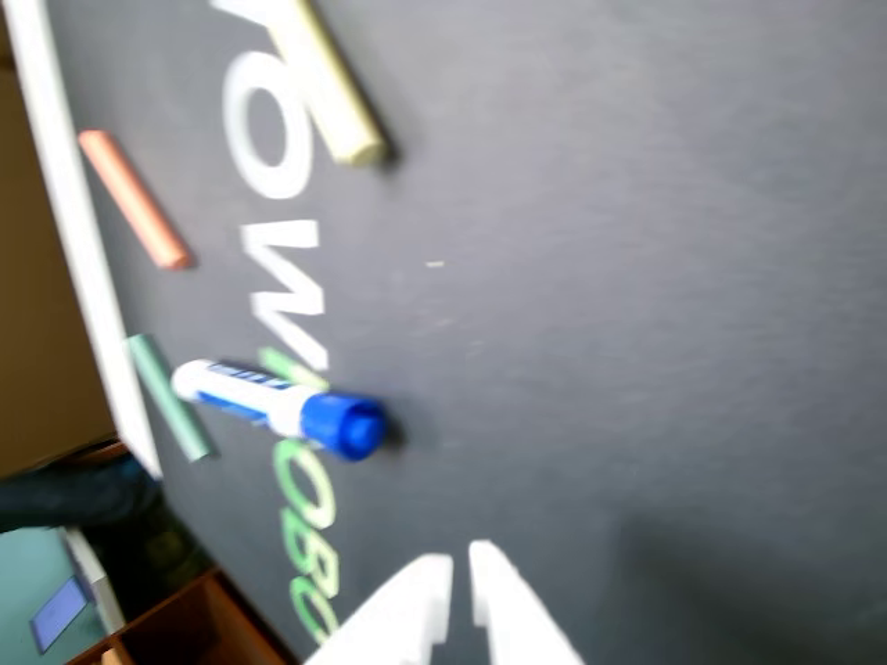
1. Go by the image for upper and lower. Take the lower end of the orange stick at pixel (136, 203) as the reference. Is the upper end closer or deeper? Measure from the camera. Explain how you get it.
Ends: upper (87, 129); lower (180, 268)
Axis, lower to upper (right, down, forward): (-0.62, -0.75, 0.24)
Result: deeper
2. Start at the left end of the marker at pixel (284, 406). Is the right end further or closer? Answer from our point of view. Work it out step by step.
Ends: right (382, 437); left (175, 370)
Axis, left to right (right, down, forward): (0.75, 0.07, -0.66)
Result: closer
